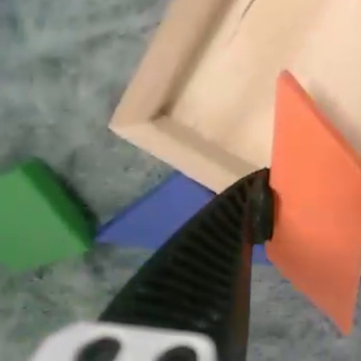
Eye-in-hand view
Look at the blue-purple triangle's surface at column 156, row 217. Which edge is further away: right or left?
the left edge
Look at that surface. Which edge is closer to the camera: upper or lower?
the upper edge
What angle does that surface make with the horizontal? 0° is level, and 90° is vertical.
3 degrees
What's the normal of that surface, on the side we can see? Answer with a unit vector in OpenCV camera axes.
(-0.23, 0.65, -0.72)
